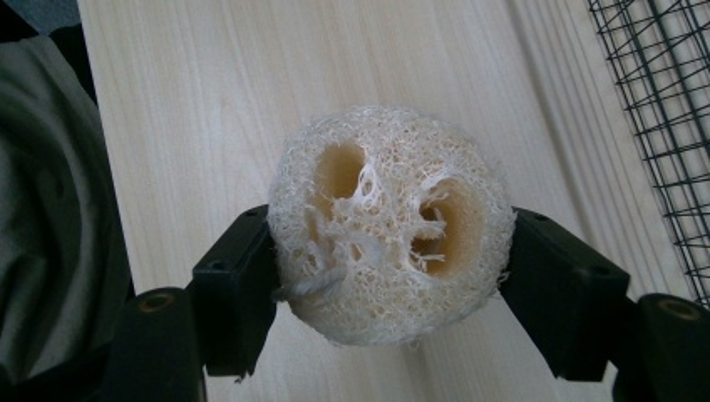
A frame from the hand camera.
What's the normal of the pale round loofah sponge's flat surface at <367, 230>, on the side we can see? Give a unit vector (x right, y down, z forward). [-0.02, -0.11, -0.99]
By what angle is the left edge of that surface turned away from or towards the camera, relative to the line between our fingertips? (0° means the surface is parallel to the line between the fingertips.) 2 deg away.
